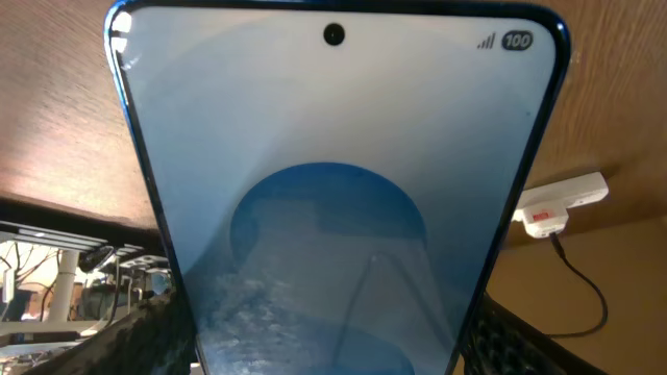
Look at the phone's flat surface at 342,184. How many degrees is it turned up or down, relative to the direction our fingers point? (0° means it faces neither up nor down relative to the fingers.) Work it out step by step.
Normal (right, down, forward): x=-0.05, y=0.49, z=-0.87
Fingers: x=0.01, y=-0.44, z=0.90
Result: 4° down

